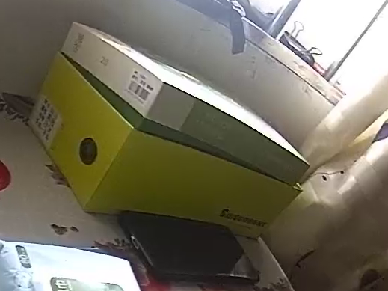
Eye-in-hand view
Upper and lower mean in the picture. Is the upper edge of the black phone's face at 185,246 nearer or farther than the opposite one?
Farther

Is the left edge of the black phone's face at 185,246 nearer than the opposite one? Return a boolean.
True

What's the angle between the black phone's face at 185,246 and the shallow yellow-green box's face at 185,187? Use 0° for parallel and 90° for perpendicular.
90 degrees

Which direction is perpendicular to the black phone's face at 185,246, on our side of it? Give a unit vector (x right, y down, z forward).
(0.55, -0.77, -0.33)

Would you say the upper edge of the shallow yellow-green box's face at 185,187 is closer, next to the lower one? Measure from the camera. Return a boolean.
True

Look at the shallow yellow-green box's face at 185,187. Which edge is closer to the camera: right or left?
Left

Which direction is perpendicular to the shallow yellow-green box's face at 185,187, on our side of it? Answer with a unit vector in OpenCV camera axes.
(0.49, 0.62, -0.61)

